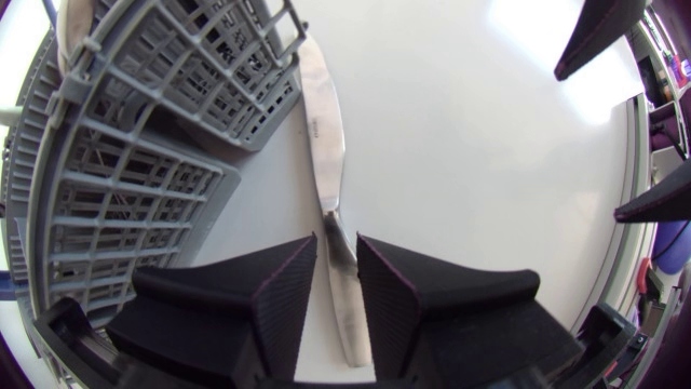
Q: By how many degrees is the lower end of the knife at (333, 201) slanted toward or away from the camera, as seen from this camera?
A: Toward the camera by 2 degrees
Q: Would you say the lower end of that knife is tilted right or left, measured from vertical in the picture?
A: Right
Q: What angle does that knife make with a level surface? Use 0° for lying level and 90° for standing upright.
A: 0 degrees
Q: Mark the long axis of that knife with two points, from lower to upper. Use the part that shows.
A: (357, 366) and (310, 34)
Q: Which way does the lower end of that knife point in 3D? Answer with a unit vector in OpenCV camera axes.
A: (0.14, 0.99, -0.04)
